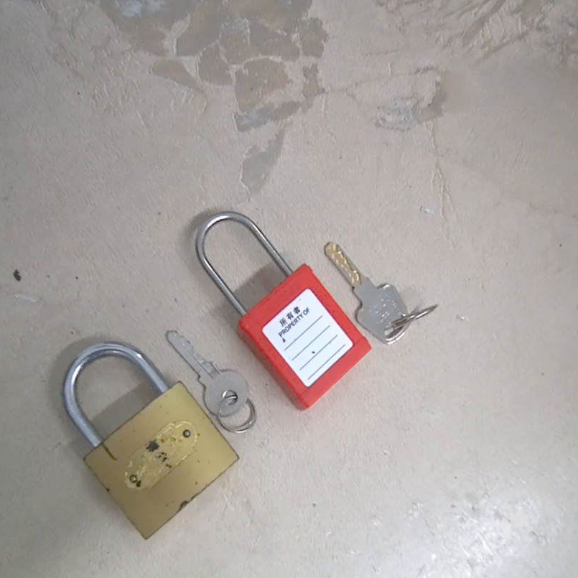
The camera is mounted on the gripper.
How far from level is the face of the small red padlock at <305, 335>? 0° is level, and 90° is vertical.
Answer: 2°
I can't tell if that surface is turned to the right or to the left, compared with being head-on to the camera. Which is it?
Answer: right
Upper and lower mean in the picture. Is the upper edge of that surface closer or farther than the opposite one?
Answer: farther
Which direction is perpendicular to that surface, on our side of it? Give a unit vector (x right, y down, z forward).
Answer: x=0.13, y=-0.29, z=-0.95
